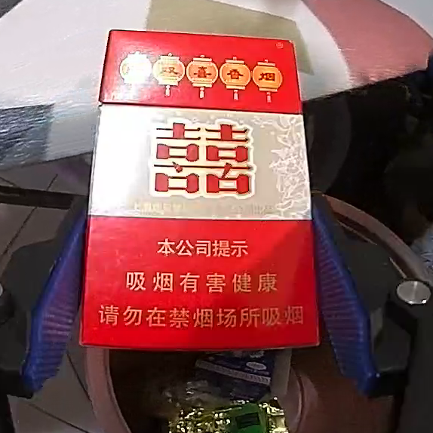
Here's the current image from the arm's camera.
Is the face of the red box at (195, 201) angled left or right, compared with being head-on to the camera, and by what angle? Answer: right by 6°
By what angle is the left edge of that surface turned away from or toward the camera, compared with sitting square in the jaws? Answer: toward by 5°
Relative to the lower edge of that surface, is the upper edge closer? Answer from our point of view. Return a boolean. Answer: false
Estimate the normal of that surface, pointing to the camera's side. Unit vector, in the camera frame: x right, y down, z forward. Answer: [0.15, -0.25, -0.96]
